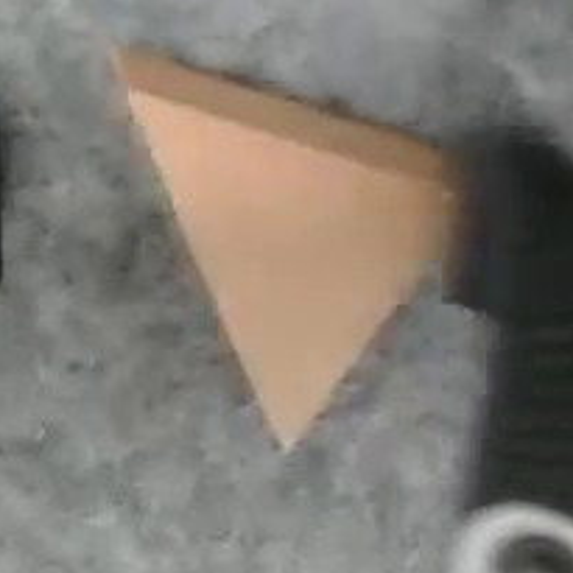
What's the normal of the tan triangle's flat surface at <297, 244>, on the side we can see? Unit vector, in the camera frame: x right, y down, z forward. [0.26, 0.66, -0.70]
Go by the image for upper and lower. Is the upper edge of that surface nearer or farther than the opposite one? nearer
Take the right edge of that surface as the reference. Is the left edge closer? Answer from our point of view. yes
